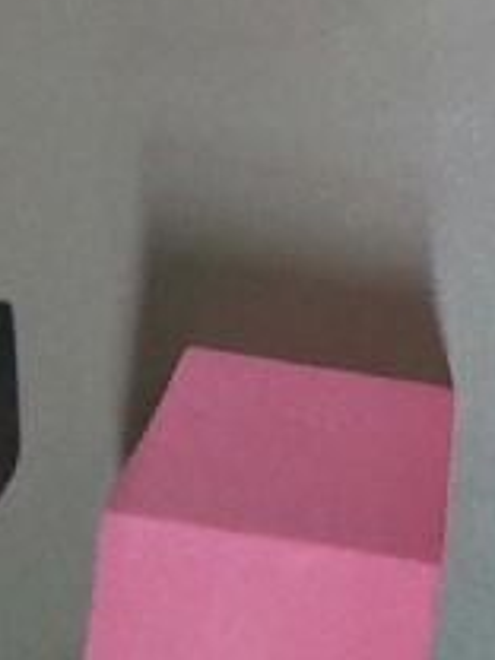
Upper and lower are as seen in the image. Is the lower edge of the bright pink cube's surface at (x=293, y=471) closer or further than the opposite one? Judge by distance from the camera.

Closer

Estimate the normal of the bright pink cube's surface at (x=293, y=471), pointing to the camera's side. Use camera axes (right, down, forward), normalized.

x=0.10, y=-0.87, z=-0.48

